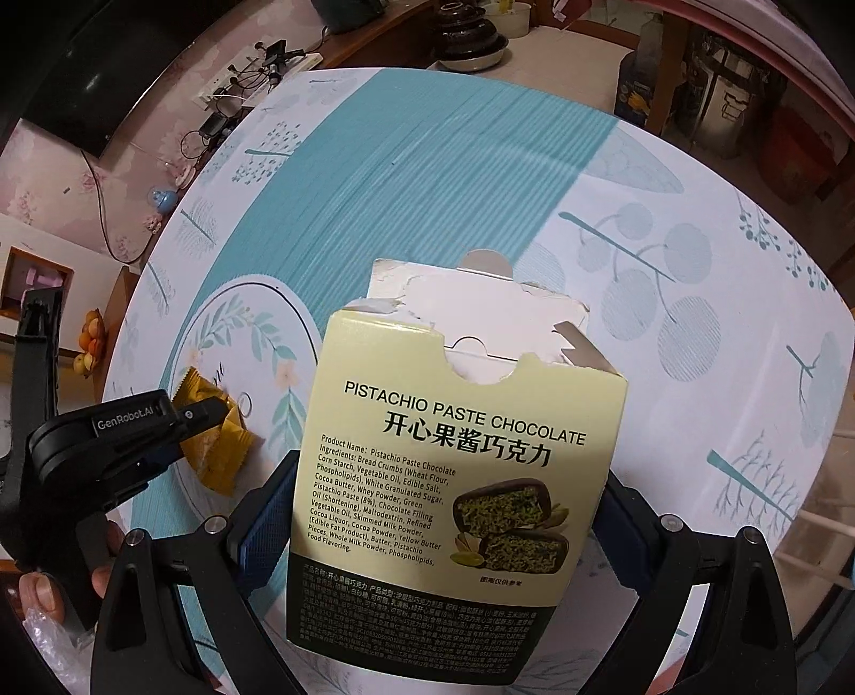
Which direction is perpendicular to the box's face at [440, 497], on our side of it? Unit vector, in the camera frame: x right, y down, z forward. (-0.10, -0.15, -0.98)
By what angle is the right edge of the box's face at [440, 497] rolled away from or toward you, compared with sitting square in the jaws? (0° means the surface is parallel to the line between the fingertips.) 4 degrees toward
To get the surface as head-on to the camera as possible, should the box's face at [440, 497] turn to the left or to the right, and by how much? turn it 4 degrees right
